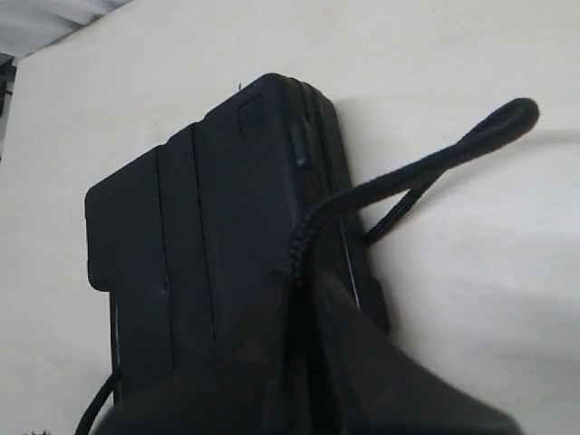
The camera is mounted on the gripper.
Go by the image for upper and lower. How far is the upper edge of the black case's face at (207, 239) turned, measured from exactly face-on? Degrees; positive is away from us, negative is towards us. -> 6
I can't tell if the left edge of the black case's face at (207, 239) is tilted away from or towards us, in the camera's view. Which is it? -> away from us
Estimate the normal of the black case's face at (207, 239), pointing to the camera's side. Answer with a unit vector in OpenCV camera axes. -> (-0.61, -0.11, -0.78)
